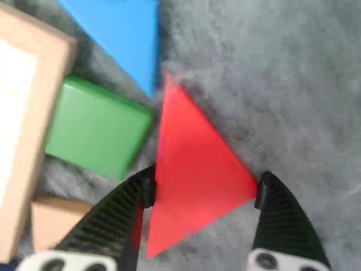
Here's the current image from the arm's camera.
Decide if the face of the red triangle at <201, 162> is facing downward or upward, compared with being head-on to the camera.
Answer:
Down
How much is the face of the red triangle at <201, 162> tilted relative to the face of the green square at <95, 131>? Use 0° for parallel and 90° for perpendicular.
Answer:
5°
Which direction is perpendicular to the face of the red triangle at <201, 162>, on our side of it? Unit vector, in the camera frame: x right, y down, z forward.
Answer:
(0.01, 0.37, -0.93)
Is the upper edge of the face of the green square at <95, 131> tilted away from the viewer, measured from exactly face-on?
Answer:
No
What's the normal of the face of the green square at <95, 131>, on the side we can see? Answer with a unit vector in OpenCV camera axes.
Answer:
(-0.02, 0.44, -0.90)
